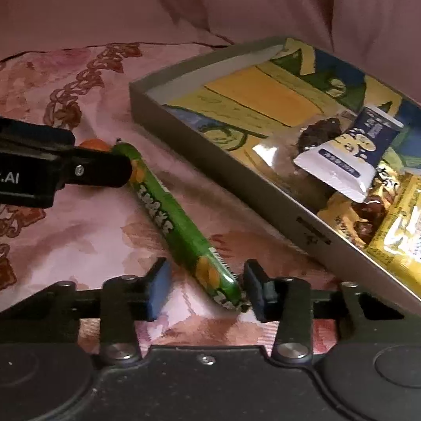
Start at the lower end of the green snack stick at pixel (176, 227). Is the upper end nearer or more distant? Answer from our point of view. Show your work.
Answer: Ends: upper (118, 141); lower (238, 310)
Axis, lower to upper (right, down, forward): x=-0.58, y=-0.72, z=0.38
Result: more distant
